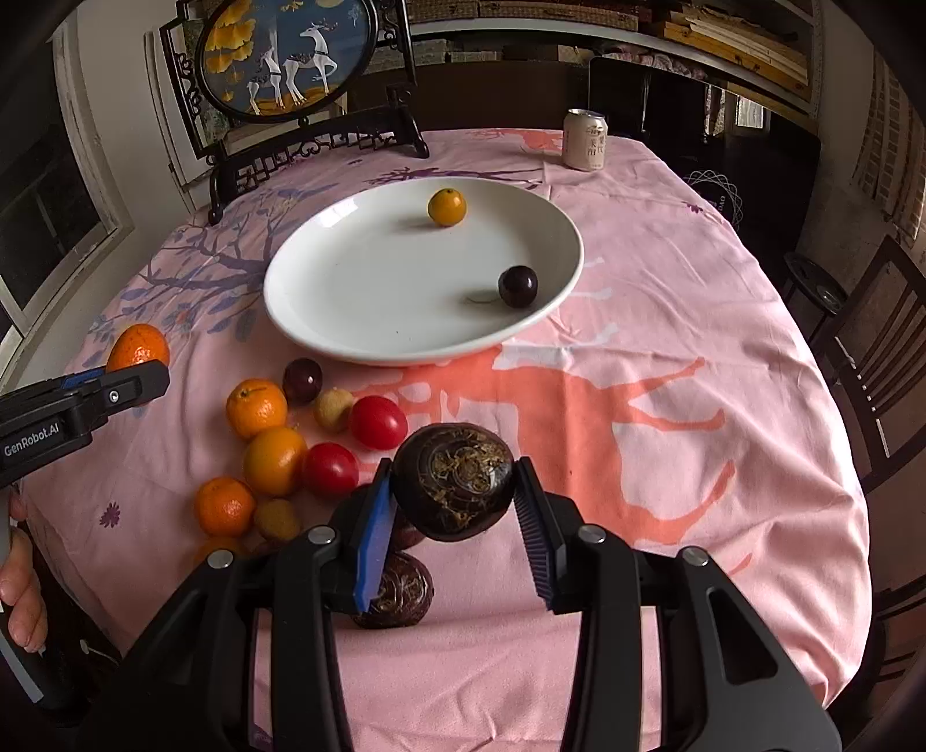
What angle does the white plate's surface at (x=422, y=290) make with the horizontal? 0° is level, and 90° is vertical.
1 deg
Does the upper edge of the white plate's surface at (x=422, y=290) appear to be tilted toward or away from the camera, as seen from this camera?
Away from the camera
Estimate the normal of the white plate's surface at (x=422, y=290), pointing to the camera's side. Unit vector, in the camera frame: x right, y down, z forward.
(-0.06, -0.59, -0.80)
